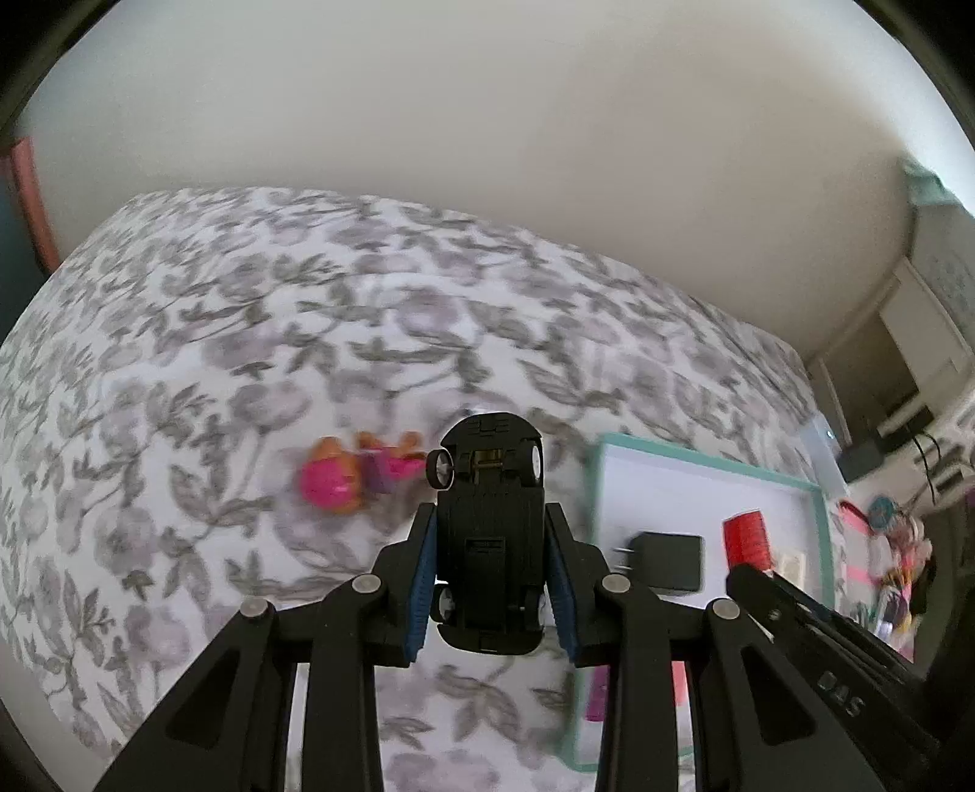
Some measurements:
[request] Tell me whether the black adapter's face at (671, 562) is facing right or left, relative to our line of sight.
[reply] right
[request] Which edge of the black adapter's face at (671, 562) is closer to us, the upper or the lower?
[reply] lower
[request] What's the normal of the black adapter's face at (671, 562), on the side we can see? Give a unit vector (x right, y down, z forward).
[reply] [0.09, -0.57, -0.82]
